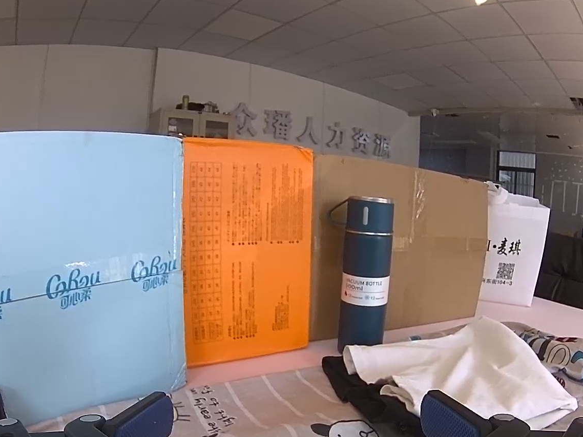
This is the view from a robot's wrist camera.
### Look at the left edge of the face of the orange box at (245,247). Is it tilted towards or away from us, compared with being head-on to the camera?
Towards us

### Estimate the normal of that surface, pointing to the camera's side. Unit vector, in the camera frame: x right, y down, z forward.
(0.48, 0.04, -0.88)

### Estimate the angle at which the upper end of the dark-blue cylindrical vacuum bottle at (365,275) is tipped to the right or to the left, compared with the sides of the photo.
5° to the right

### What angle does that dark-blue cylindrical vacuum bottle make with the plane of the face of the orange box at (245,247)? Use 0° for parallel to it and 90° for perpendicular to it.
2°

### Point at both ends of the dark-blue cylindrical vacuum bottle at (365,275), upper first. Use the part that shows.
(370,197) and (358,353)

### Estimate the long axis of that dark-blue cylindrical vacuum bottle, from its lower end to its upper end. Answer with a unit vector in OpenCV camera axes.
(0.04, -1.00, -0.06)

